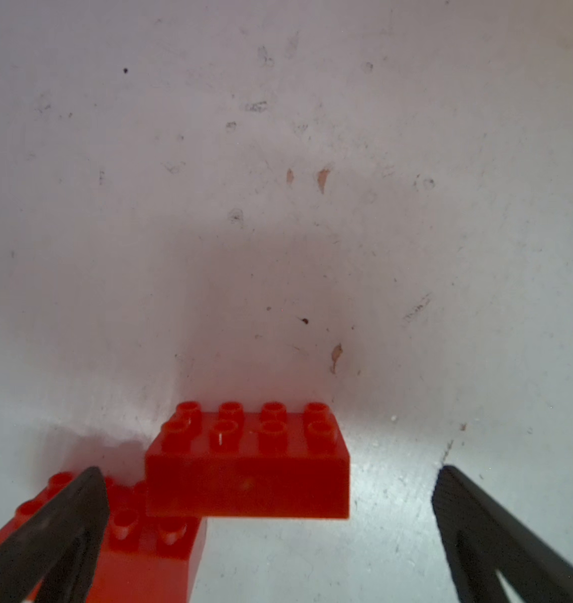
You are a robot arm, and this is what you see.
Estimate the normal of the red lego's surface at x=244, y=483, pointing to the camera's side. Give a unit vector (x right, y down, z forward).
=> (0.03, 0.10, -0.99)
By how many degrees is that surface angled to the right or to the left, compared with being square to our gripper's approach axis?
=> 2° to the left
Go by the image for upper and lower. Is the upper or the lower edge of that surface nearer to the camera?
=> the upper edge
